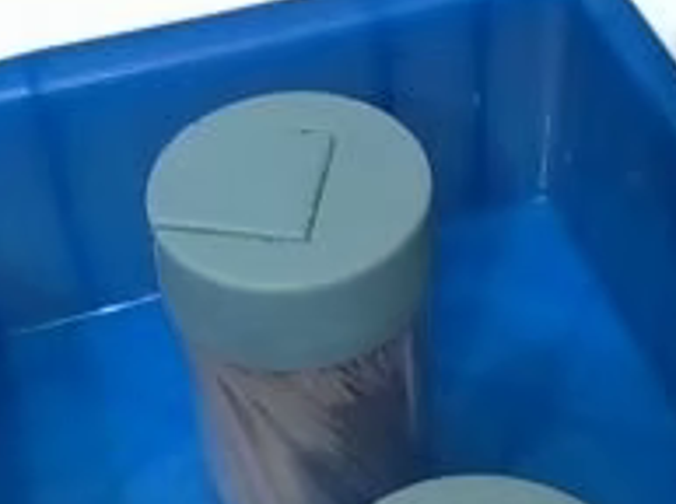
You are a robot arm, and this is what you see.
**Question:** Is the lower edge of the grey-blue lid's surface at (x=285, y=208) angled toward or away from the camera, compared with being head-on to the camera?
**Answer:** Toward the camera

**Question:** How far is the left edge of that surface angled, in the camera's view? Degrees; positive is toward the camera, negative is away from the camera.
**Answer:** -3

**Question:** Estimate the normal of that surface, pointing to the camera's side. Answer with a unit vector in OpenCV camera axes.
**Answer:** [-0.02, -0.69, -0.73]

